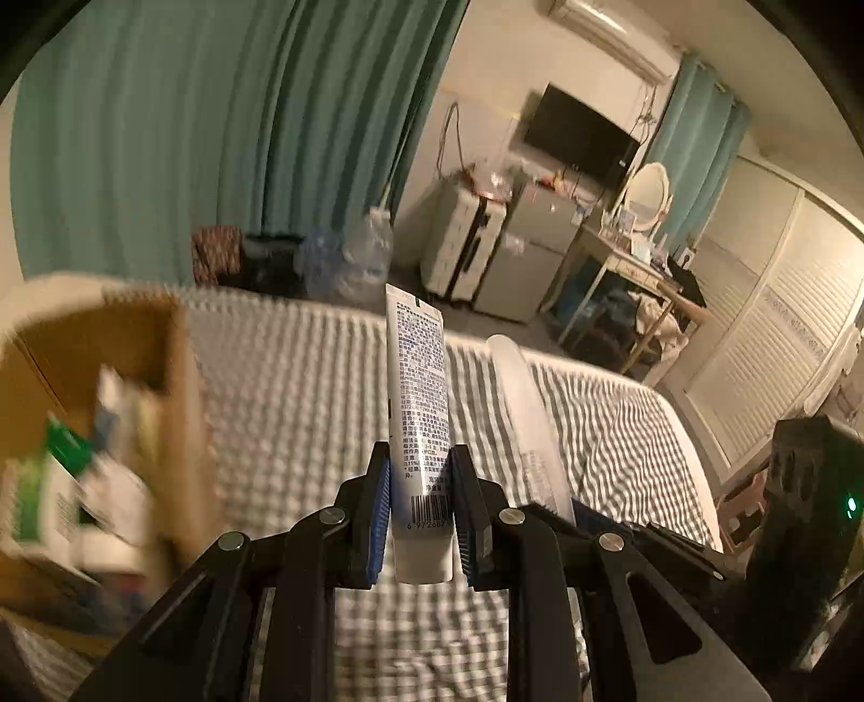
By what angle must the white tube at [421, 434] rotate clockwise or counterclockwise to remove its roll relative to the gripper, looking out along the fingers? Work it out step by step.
Ends: upper [415, 283]; lower [427, 583]
Axis, lower to upper (right, down, forward): (-0.05, -0.85, 0.52)
Fingers: (-0.05, -0.21, 0.98)
Result: Turn it clockwise by 3°
